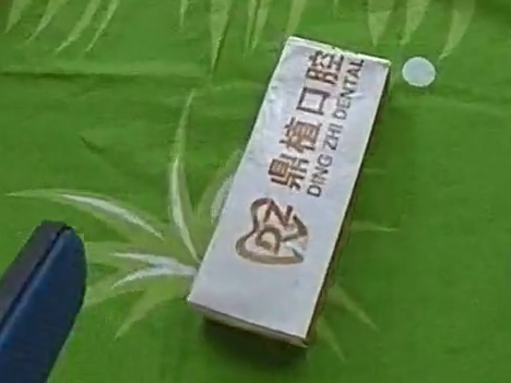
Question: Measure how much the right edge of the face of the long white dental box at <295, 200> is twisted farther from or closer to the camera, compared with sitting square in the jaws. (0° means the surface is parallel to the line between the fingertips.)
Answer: 5° closer to the camera

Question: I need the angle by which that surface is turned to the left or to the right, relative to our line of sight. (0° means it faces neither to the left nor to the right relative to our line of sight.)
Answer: 5° to the left

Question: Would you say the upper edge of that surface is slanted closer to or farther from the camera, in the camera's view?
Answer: farther from the camera

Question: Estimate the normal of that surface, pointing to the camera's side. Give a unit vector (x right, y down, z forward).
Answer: [-0.14, -0.34, -0.93]

